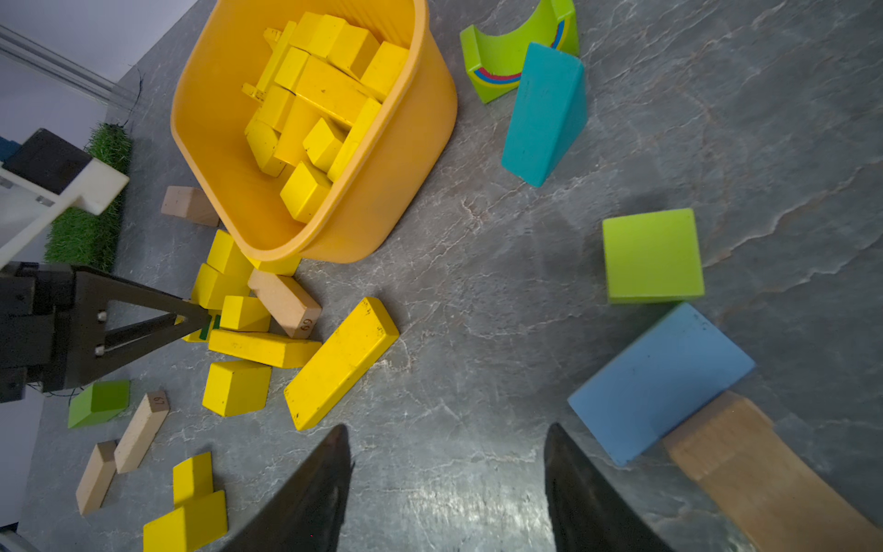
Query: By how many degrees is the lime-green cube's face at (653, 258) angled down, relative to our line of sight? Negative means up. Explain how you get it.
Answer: Normal (right, down, forward): [-0.45, -0.15, -0.88]
Result: -11
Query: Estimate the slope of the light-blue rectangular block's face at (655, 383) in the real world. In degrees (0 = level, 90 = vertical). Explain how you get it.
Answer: Normal (right, down, forward): [-0.46, -0.16, -0.87]
Up: [-0.46, -0.17, -0.87]
Result: 1 deg
